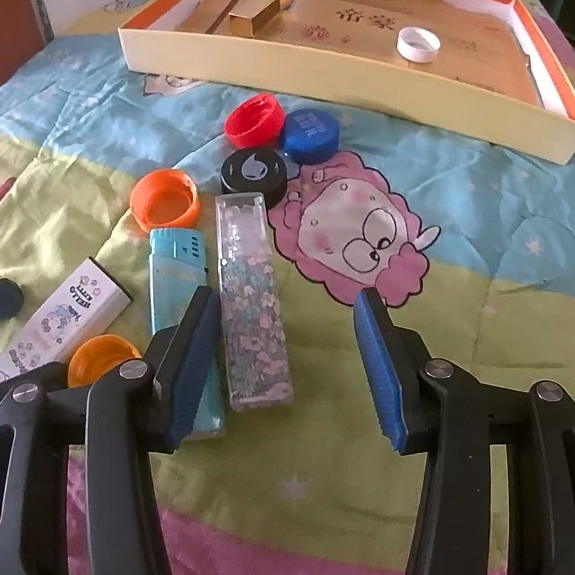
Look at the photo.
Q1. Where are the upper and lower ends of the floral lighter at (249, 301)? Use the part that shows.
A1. (239, 193) and (262, 408)

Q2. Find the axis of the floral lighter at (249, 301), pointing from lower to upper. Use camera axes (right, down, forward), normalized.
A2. [-0.14, -0.90, 0.41]

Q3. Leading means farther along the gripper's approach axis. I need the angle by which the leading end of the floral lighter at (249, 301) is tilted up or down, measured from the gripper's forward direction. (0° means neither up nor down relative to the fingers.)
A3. Up by 37 degrees

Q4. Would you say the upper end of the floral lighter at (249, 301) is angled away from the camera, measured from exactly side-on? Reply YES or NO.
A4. YES

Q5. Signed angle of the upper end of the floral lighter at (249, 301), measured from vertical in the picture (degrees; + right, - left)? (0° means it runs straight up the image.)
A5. -6

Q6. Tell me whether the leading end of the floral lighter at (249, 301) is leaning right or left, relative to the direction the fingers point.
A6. Left

